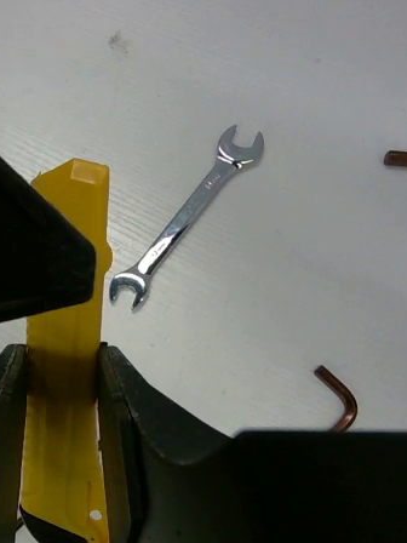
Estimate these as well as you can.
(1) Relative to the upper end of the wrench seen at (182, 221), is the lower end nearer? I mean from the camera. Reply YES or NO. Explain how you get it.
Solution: Ends: lower (117, 305); upper (255, 128)
Axis, upper to lower (right, down, forward): x=-0.57, y=0.78, z=-0.27
Result: YES
